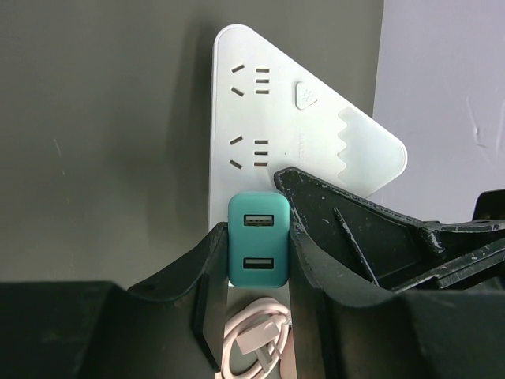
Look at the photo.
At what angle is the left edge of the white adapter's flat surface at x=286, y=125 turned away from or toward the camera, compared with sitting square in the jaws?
Toward by 2°.

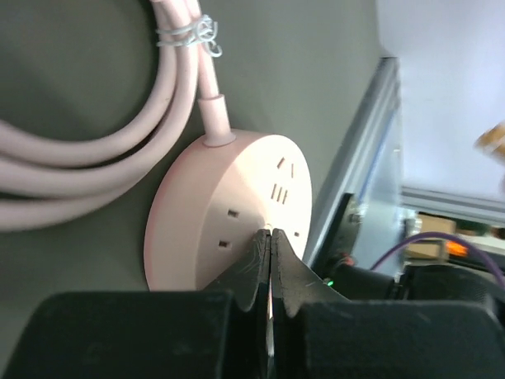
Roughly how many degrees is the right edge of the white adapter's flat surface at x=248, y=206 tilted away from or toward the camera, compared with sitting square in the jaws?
Away by 58°.

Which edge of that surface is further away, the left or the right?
Right.

